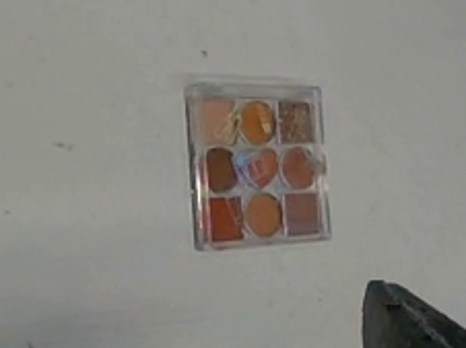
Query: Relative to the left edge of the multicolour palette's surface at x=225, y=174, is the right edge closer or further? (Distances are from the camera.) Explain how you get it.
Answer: Normal (right, down, forward): x=0.53, y=-0.10, z=-0.84
Result: further
